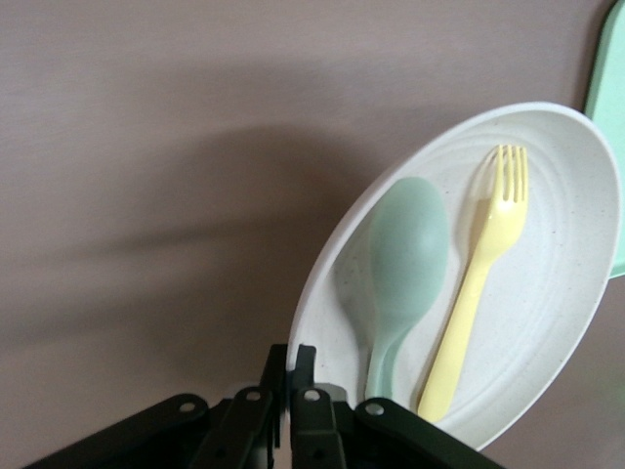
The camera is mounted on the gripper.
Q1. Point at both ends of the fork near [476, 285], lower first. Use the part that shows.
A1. [424, 418] and [528, 148]

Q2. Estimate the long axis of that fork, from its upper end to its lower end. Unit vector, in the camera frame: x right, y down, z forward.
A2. [-0.19, 0.93, 0.32]

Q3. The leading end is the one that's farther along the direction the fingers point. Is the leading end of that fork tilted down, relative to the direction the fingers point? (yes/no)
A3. yes

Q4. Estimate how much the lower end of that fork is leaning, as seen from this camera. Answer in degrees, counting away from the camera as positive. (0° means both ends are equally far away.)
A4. 22

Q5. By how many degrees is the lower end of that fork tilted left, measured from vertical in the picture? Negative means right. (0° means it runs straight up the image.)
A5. 21

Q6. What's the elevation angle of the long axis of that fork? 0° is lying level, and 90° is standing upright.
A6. 5 degrees

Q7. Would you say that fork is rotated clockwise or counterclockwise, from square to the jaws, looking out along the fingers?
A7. clockwise

